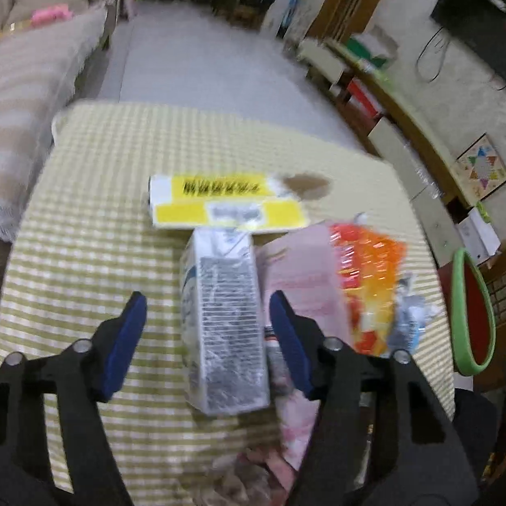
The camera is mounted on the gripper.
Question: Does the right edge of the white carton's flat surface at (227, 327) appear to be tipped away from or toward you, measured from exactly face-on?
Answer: away from me

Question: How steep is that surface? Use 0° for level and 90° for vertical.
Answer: 3°

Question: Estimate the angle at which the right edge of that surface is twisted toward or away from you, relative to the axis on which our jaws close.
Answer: 12° away from me

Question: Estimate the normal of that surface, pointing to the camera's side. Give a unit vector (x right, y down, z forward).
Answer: (0.37, -0.38, -0.85)

